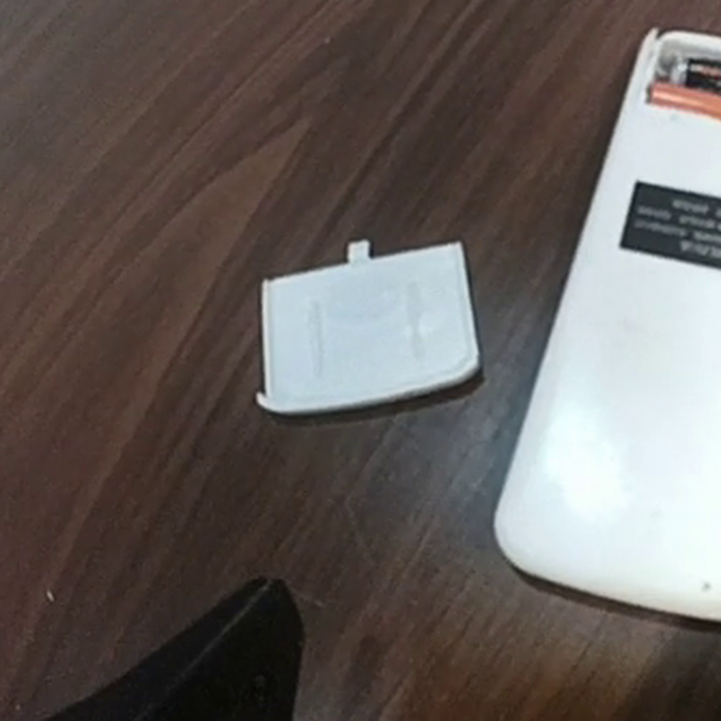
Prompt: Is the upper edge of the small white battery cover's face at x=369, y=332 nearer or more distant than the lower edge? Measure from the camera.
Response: more distant

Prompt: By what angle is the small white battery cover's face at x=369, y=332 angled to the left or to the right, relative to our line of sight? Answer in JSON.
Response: {"direction": "left", "degrees": 19}

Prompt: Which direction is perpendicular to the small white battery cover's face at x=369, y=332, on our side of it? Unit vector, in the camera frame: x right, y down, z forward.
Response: [-0.31, -0.35, -0.89]

